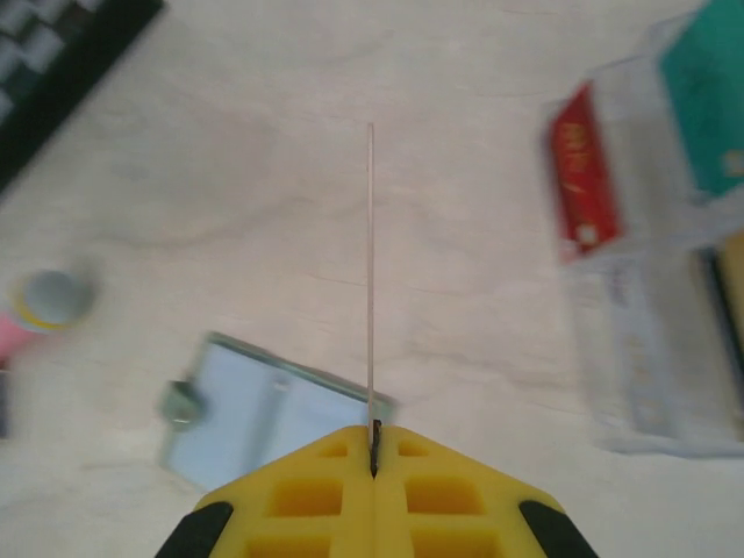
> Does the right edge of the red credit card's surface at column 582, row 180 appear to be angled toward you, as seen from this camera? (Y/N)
Y
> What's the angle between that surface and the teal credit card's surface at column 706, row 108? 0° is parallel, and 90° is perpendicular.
7 deg
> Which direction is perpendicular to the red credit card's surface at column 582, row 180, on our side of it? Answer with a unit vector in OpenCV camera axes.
(-0.99, 0.04, -0.13)
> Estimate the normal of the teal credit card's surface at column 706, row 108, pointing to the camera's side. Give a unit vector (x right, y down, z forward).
(-1.00, 0.08, -0.02)
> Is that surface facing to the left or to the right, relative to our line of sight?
left
